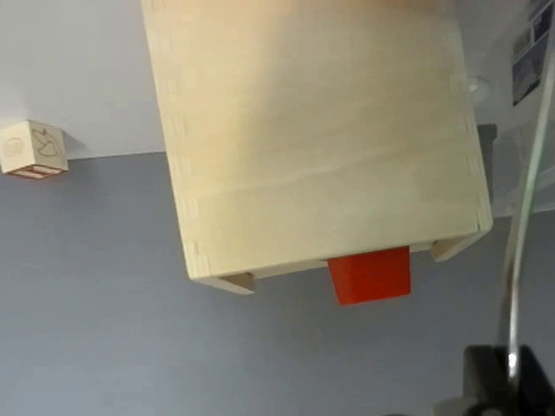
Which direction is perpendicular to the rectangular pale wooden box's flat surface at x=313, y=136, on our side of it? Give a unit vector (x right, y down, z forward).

[-0.15, -0.18, -0.97]

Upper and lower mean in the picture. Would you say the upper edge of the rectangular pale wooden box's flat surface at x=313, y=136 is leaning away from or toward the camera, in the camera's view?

away

